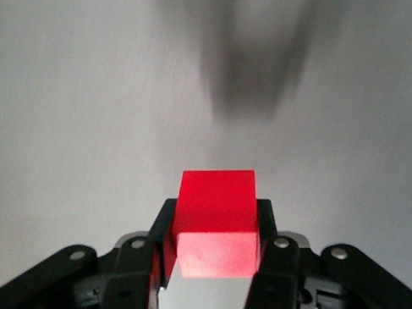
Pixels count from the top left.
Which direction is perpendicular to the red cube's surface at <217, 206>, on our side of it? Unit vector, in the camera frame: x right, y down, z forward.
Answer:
x=-0.06, y=-0.72, z=-0.69
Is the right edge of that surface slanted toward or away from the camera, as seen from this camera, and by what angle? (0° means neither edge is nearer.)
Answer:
3 degrees toward
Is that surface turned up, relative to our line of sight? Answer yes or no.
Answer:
yes
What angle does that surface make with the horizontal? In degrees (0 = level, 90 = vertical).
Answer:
88 degrees
